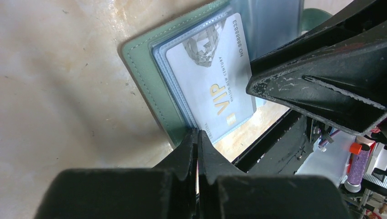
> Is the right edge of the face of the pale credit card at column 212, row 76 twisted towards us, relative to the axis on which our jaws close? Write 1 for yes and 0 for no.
0
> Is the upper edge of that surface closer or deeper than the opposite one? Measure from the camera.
Closer
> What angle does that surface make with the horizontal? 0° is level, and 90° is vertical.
12 degrees
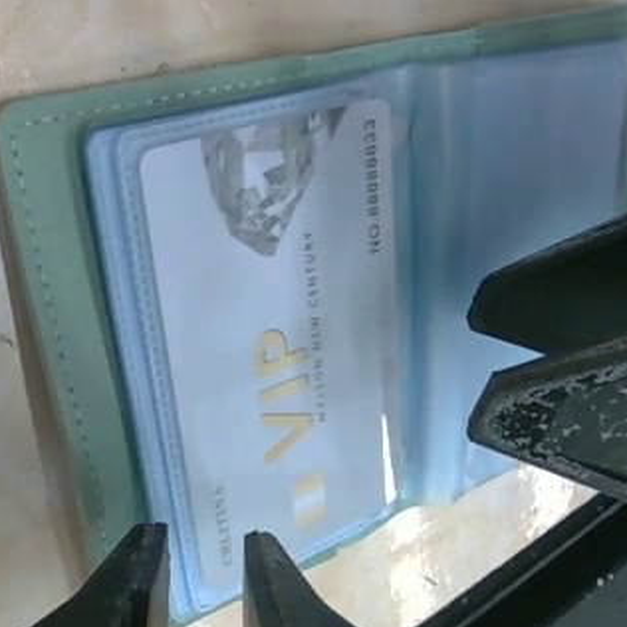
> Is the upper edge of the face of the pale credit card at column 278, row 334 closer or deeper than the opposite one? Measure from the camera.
Closer
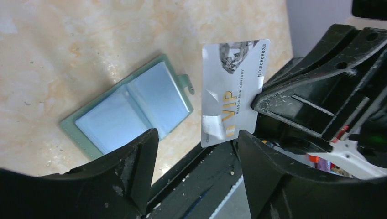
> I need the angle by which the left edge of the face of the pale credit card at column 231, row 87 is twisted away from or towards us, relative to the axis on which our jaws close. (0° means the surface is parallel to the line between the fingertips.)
22 degrees towards
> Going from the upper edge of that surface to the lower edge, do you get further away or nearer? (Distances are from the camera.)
Further away
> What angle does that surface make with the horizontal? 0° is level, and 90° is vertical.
28 degrees
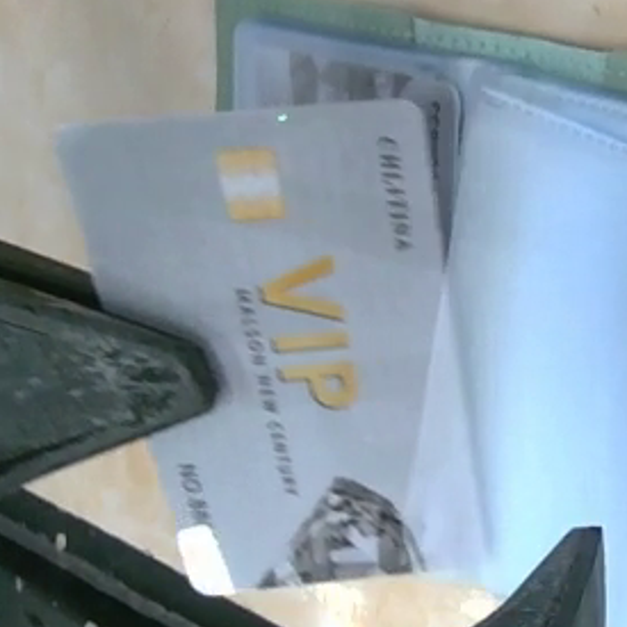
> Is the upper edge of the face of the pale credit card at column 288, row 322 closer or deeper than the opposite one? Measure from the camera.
Closer
